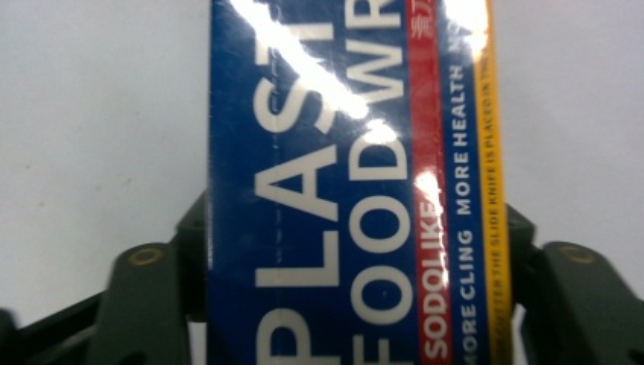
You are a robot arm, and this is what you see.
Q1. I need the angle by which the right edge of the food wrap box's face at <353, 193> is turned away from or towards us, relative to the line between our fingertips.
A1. 1 degree towards

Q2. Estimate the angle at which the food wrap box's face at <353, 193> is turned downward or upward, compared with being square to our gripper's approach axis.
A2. 21 degrees up

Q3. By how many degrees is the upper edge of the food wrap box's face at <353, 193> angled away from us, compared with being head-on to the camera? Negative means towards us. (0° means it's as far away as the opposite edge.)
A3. 1

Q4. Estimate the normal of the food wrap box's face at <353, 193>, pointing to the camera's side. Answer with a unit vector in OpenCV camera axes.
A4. x=0.00, y=-0.06, z=-1.00

